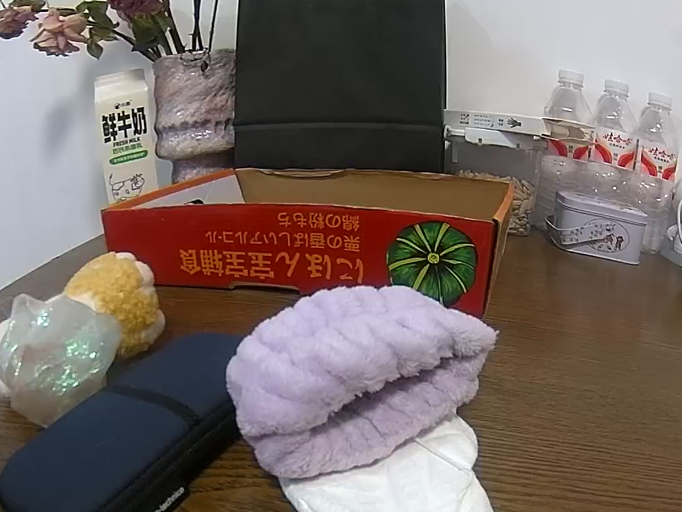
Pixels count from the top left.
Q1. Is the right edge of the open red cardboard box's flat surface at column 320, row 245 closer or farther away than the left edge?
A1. Closer

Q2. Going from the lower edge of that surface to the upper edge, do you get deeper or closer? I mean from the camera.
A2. Closer

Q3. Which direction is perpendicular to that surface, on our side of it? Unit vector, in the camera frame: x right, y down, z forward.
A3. [-0.35, 0.32, -0.88]

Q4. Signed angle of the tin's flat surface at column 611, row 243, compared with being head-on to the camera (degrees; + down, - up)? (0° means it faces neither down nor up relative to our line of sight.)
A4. 11

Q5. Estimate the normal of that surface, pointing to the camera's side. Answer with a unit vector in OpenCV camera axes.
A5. [-0.19, 0.21, -0.96]

